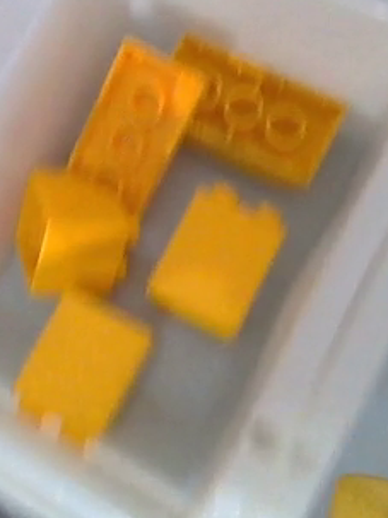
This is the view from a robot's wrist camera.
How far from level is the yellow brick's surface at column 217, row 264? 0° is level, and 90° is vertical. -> 1 degree
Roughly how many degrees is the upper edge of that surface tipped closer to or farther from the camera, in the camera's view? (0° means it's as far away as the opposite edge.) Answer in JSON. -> {"direction": "farther", "degrees": 11}
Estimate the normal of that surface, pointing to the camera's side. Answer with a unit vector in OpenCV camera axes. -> [-0.02, -0.20, -0.98]
